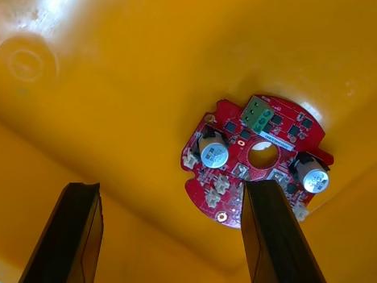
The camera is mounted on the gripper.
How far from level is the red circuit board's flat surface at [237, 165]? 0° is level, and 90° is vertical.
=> 9 degrees.
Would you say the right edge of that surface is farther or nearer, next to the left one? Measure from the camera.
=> Farther.
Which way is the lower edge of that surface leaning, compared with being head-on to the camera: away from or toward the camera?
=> Away.
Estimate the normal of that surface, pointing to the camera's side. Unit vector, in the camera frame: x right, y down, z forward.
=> x=0.08, y=0.47, z=-0.88
